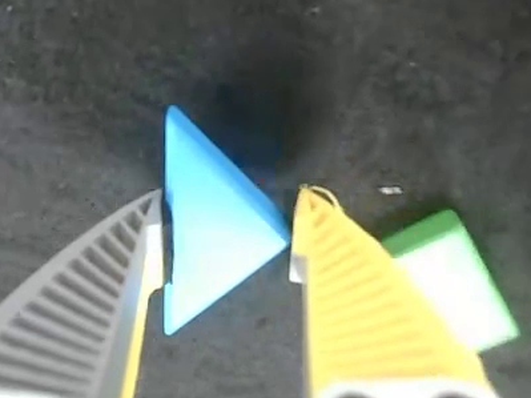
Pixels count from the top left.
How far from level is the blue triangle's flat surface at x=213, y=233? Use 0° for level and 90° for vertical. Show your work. Normal (right, down, forward): (-0.02, 0.48, -0.88)
Up: (0.08, 0.54, -0.84)
Result: 7 deg
